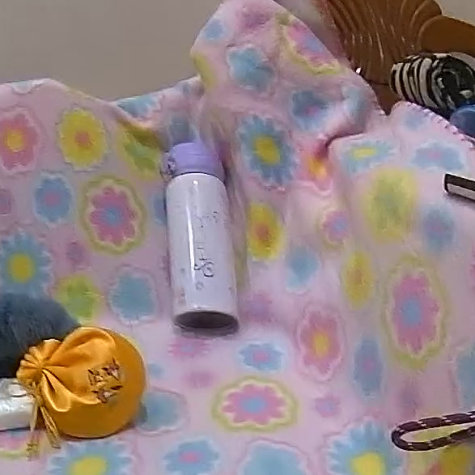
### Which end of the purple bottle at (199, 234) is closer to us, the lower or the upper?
The lower end.

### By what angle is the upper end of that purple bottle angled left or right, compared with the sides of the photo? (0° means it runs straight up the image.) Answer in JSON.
{"direction": "left", "degrees": 4}

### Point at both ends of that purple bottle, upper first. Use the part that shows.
(190, 136) and (203, 332)

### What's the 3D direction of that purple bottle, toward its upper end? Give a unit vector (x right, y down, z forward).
(-0.04, -0.89, 0.45)

